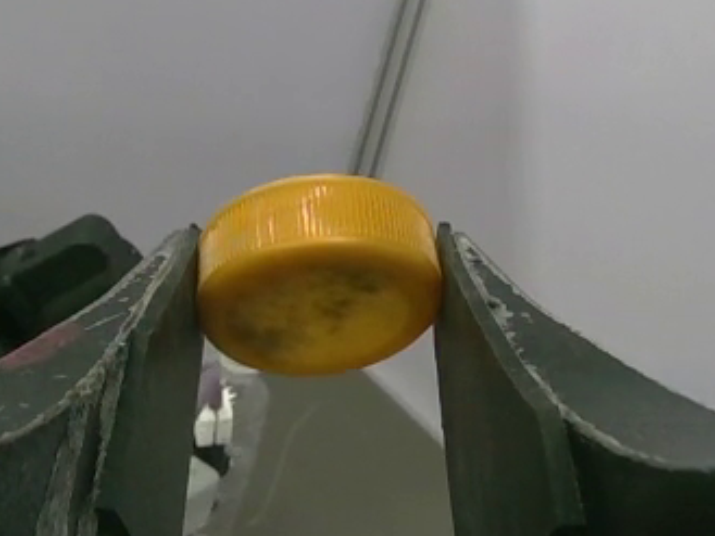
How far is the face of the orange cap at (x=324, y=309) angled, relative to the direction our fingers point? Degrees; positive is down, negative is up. -6
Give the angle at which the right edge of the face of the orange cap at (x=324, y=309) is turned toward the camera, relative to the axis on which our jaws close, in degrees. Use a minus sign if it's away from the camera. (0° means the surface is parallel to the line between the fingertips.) -5
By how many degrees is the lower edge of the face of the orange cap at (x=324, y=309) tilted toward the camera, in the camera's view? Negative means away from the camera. -55
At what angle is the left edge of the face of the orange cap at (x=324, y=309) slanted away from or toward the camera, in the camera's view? toward the camera by 8 degrees
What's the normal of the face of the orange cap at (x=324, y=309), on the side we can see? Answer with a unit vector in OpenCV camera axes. [0.10, 0.79, -0.60]
